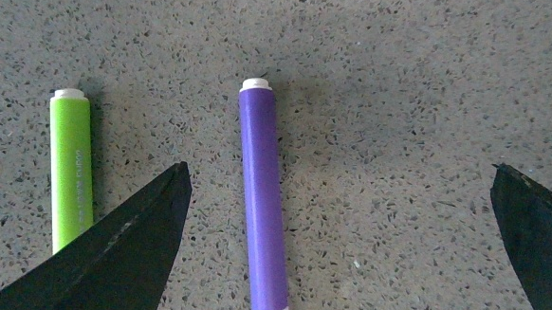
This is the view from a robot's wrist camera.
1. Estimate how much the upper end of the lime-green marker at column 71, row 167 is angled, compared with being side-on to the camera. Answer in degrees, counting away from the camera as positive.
6
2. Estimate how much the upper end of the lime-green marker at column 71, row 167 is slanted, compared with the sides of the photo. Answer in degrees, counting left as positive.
2
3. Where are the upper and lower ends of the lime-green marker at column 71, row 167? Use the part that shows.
column 69, row 89 and column 74, row 249
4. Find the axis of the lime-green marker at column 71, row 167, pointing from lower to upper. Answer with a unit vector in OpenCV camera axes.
[-0.15, -0.99, 0.07]
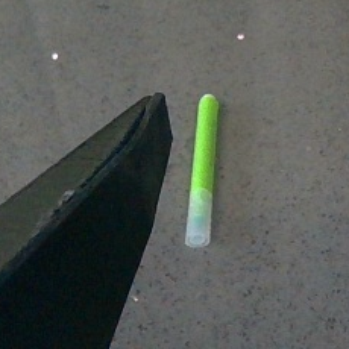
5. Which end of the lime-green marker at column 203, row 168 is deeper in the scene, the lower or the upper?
the upper end
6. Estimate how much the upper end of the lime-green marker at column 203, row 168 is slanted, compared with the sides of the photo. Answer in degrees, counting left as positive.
-4
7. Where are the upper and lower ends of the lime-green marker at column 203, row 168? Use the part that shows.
column 208, row 94 and column 197, row 246
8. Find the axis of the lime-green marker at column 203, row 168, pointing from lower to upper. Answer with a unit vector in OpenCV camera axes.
[0.07, -0.76, 0.65]
